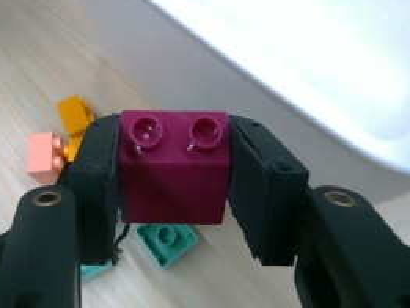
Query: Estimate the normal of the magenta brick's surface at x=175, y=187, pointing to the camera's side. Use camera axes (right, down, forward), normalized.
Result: (0.10, 0.60, -0.79)
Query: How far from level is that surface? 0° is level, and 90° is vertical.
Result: 57°.
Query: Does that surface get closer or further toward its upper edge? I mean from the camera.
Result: Closer.
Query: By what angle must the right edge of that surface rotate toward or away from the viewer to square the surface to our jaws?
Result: Turn it 3° away from the viewer.
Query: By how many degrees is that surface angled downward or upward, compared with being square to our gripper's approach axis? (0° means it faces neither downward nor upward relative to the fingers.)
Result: 13° down.
